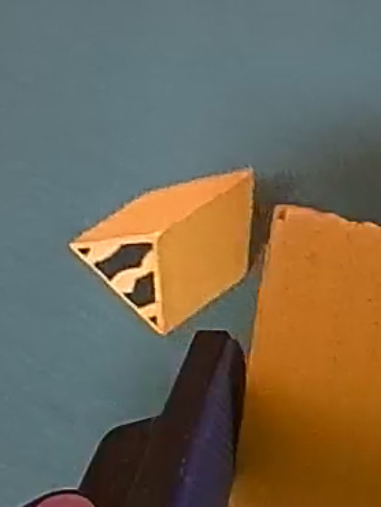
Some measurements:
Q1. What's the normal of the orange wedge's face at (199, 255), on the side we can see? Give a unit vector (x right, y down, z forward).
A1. (0.65, 0.59, -0.48)

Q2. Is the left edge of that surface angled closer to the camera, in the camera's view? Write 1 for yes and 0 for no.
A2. 1

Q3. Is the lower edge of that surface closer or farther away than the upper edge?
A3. farther away

